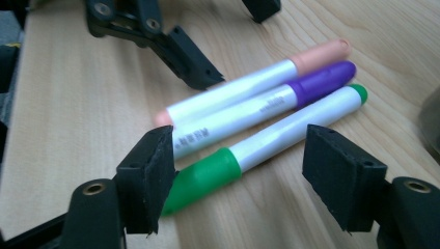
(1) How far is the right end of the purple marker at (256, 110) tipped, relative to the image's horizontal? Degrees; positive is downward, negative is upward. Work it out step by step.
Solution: Ends: right (355, 68); left (170, 147)
Result: -23
